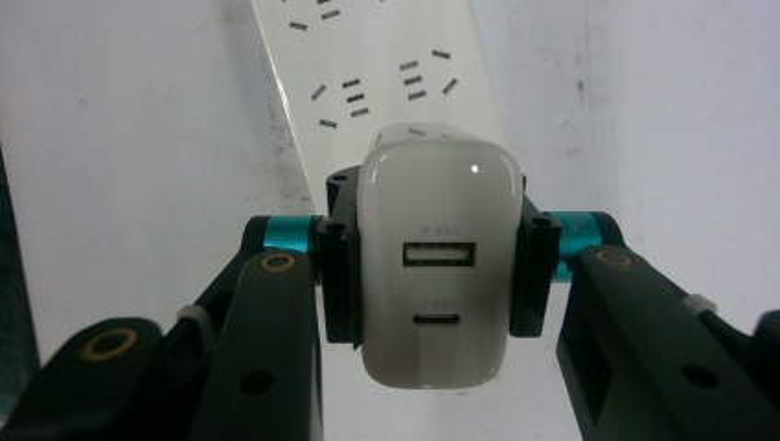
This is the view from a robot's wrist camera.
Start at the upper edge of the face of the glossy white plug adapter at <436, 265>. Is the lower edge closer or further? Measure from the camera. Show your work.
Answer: Normal (right, down, forward): (-0.01, 0.26, -0.97)
Result: Further
